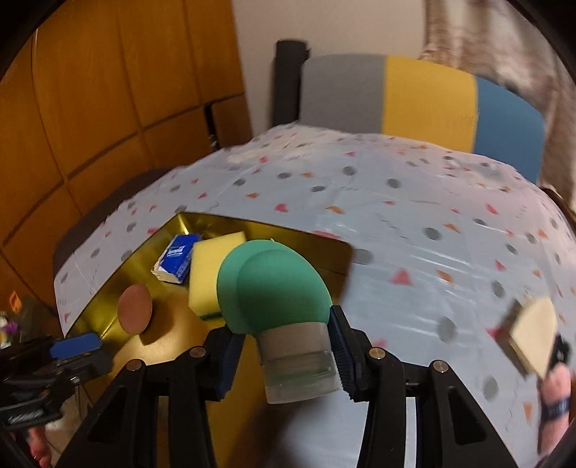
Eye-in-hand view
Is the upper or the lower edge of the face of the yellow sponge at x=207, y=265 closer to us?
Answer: lower
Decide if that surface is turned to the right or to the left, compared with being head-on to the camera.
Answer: left
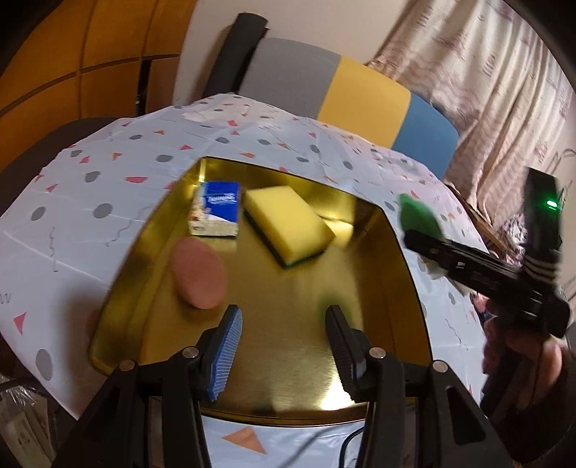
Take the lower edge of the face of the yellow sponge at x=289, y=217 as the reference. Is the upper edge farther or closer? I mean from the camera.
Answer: farther
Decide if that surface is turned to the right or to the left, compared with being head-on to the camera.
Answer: right
